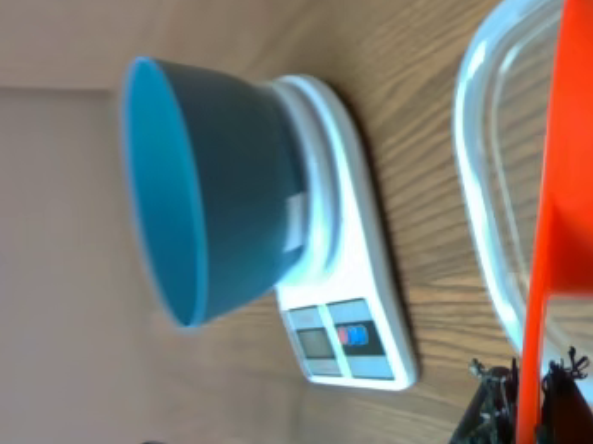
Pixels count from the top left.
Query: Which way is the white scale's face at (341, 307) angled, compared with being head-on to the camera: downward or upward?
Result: Down.
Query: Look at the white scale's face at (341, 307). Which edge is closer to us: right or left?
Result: Right.
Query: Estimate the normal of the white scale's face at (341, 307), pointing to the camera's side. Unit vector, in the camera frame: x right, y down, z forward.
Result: [-0.89, 0.24, -0.39]
